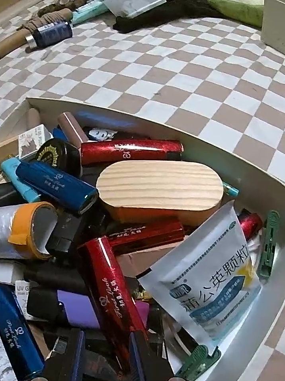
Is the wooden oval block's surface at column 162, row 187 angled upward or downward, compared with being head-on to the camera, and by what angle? 36° upward.
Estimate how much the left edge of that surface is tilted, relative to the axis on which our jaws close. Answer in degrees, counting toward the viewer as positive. -13
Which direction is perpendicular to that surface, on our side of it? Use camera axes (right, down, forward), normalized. (-0.09, -0.57, -0.82)
